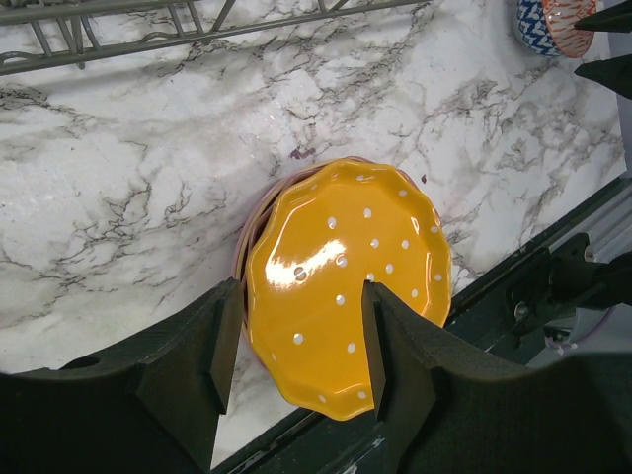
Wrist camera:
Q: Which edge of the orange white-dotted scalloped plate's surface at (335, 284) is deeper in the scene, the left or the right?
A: right
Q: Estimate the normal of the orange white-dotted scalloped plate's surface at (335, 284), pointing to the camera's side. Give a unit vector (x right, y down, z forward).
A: [0.53, 0.02, -0.85]
